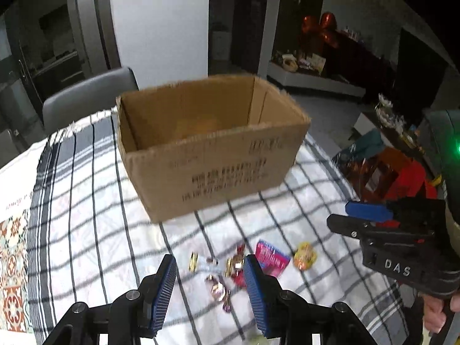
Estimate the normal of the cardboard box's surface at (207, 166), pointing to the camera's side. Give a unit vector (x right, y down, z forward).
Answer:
(0.39, 0.74, -0.54)
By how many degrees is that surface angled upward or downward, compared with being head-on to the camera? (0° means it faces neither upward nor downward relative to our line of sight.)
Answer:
Down by 50 deg
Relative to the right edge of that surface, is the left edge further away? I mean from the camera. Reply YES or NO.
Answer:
NO
